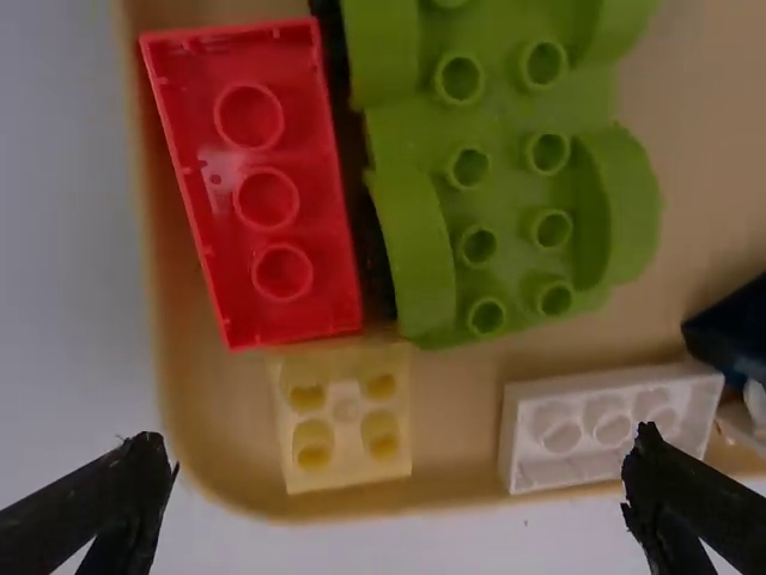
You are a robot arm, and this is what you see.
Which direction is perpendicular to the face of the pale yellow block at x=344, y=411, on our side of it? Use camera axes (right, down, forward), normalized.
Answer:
[0.17, 0.34, -0.93]
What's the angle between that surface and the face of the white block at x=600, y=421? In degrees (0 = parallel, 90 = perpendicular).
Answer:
4 degrees
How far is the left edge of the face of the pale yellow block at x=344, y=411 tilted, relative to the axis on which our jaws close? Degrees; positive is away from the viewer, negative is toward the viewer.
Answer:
-11
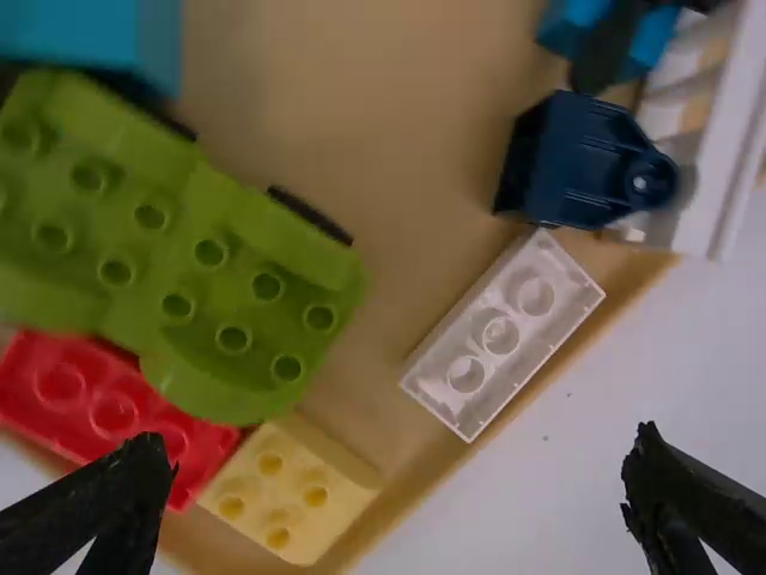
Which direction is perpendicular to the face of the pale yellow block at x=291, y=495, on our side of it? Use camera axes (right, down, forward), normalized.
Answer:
[0.12, 0.16, -0.98]
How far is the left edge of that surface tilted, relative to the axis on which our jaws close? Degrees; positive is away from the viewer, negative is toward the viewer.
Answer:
-8
